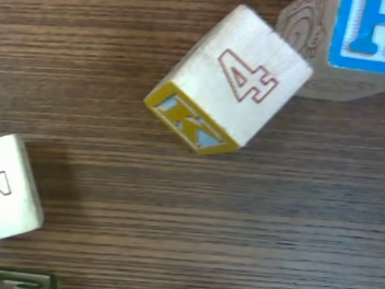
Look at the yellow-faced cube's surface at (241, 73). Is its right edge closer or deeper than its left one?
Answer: deeper
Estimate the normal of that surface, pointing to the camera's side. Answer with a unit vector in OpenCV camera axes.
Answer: (0.37, -0.04, -0.93)
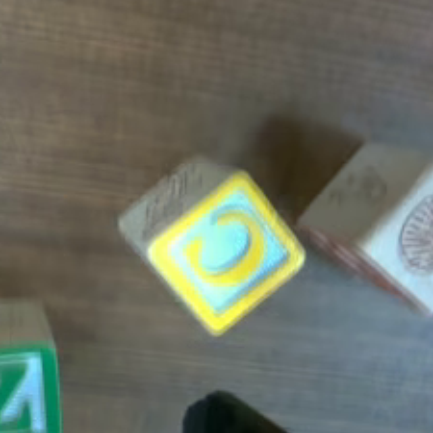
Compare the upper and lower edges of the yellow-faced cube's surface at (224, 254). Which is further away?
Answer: lower
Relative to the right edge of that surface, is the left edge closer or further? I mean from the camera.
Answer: closer
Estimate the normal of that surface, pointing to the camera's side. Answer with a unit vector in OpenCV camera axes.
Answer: (0.36, 0.20, -0.91)
